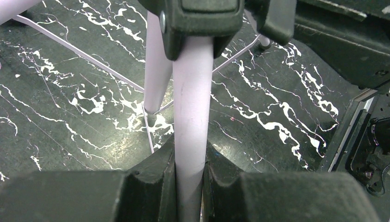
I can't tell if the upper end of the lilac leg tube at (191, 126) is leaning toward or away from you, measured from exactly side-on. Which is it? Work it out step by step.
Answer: Ends: upper (196, 36); lower (186, 221)
Axis, lower to upper (right, down, forward): x=0.05, y=-0.86, z=-0.50
Result: Toward.
